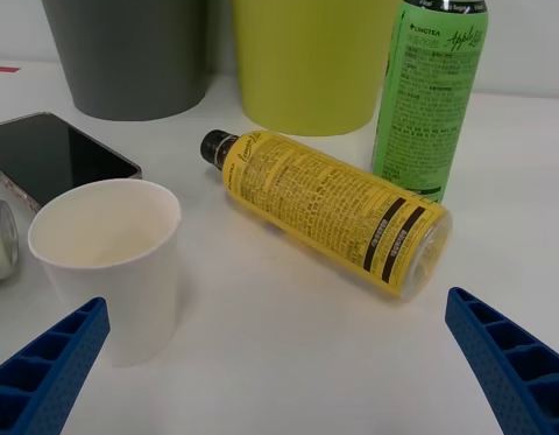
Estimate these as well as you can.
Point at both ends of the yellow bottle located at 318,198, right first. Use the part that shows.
435,267 and 207,133
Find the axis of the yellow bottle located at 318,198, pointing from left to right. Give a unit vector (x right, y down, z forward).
x=0.71, y=0.47, z=-0.52
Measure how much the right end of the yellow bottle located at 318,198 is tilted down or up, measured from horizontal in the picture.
Down by 30°
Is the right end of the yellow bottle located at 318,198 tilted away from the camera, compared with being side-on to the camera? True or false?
False
